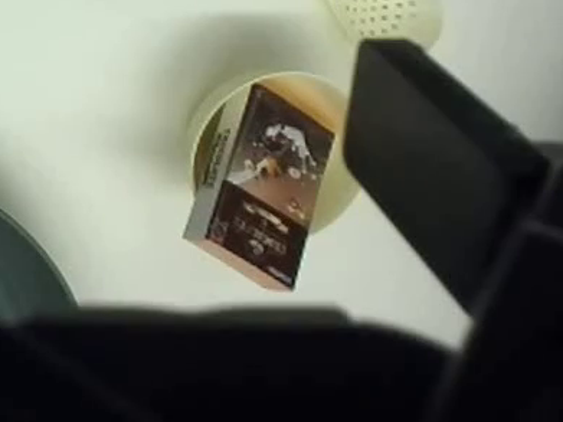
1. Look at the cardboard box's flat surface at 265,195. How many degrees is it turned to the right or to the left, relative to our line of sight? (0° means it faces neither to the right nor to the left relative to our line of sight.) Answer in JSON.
{"direction": "right", "degrees": 36}
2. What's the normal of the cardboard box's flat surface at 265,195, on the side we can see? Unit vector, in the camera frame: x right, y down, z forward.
[0.60, -0.08, -0.80]
